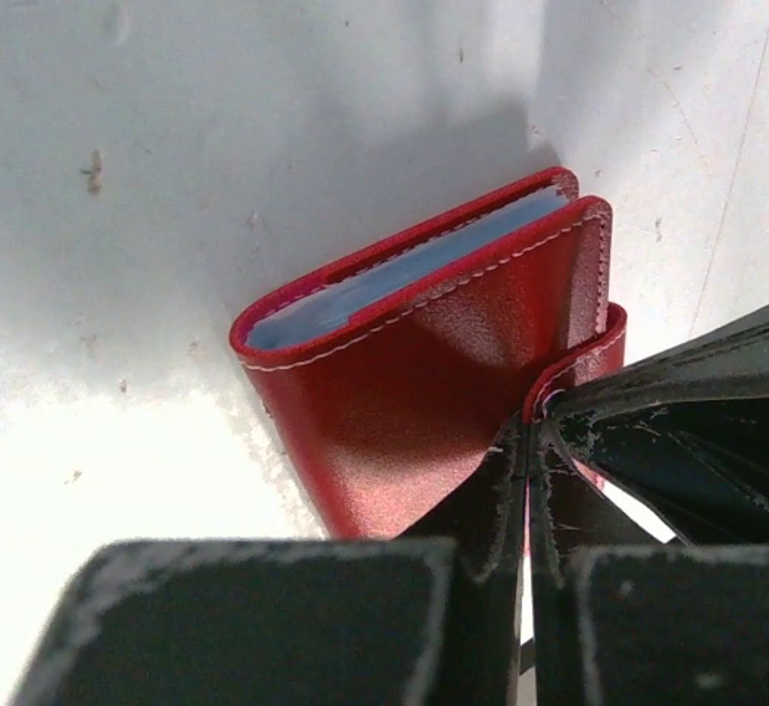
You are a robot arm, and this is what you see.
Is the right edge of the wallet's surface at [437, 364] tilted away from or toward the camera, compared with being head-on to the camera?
away
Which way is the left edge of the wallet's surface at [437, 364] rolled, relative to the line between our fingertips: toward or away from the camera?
toward
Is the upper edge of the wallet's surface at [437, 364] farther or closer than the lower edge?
closer
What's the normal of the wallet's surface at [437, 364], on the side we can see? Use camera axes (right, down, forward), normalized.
x=0.43, y=0.49, z=-0.76
